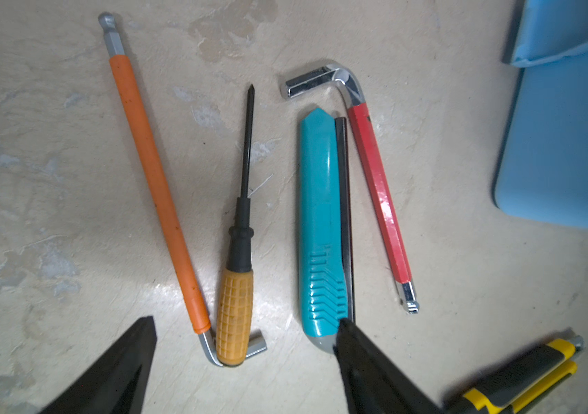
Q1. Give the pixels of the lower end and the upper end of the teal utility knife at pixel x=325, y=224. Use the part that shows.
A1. x=327, y=351 and x=324, y=107

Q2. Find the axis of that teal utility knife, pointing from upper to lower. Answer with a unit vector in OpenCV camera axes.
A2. x=0.02, y=0.99, z=0.10

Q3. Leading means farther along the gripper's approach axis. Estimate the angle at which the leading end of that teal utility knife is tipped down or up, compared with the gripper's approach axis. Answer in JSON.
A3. {"direction": "up", "degrees": 67}

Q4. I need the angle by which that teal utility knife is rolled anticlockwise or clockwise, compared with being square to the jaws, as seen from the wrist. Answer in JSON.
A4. {"direction": "anticlockwise", "degrees": 2}

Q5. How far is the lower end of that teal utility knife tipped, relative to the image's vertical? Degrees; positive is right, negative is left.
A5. 1

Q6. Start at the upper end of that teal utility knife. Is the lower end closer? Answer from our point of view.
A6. No

